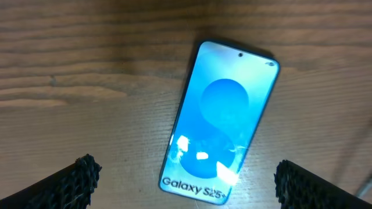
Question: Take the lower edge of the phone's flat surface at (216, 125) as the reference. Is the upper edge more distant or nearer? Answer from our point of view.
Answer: nearer

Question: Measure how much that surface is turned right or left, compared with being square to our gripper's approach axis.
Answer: 2 deg left

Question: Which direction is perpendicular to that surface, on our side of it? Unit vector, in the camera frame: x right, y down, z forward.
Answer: [-0.04, 0.24, -0.97]

